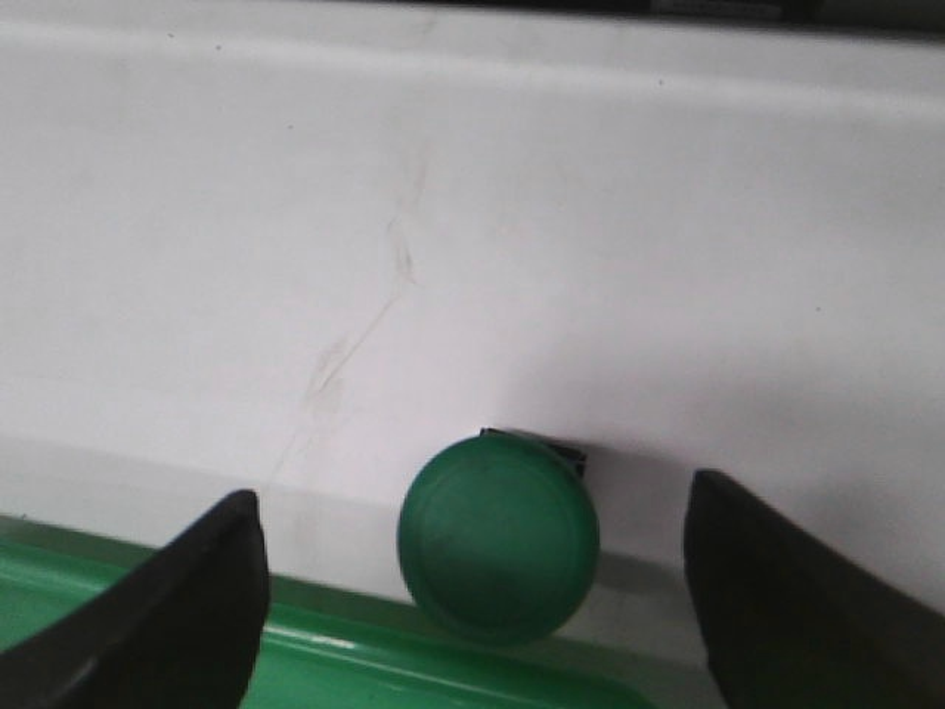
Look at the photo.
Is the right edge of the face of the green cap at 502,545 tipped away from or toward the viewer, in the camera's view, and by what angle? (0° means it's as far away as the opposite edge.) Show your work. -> Normal (right, down, forward): [-0.12, -0.17, -0.98]
Result: 5° toward
